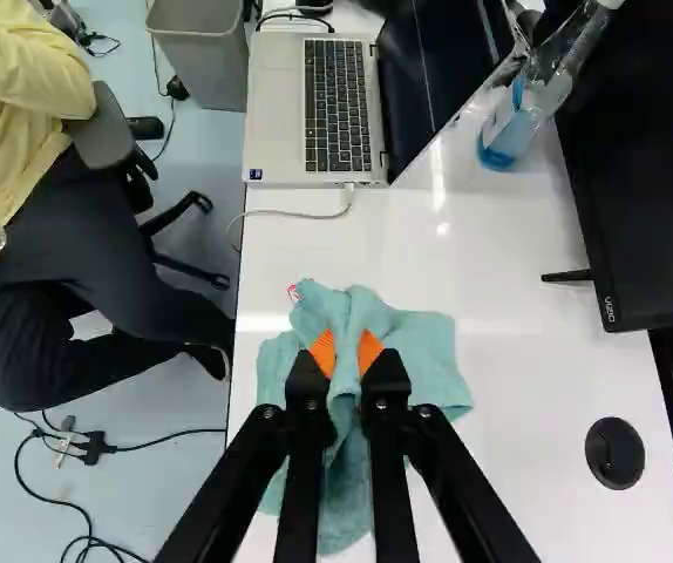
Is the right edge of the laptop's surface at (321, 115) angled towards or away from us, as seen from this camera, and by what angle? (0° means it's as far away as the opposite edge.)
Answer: 0°.
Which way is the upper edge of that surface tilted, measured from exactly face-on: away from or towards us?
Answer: Away.
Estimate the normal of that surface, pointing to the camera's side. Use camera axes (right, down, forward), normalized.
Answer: (0.04, -0.28, -0.96)
